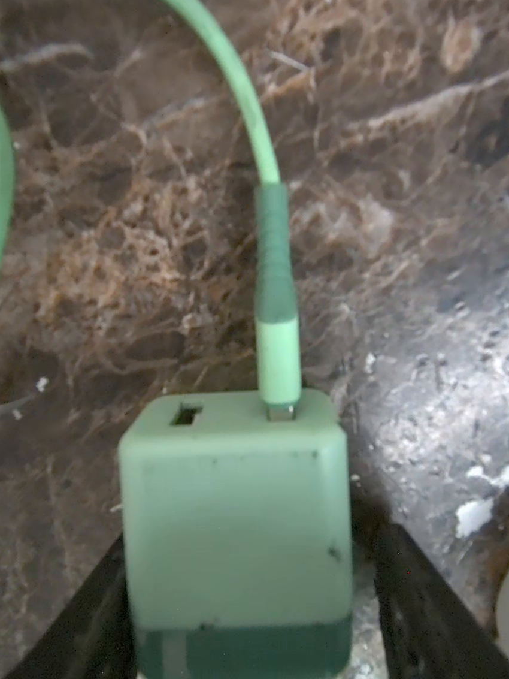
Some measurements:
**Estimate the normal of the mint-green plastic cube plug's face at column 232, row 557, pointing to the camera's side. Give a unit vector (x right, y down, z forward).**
(-0.06, 0.13, -0.99)

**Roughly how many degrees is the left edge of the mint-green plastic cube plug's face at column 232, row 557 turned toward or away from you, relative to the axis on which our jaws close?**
3° away from me.

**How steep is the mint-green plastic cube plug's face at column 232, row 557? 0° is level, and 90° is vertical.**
5°.

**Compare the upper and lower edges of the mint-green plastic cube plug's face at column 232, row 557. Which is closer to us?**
The upper edge.

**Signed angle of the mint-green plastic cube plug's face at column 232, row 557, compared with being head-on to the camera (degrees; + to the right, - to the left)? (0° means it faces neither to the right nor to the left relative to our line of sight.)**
-7

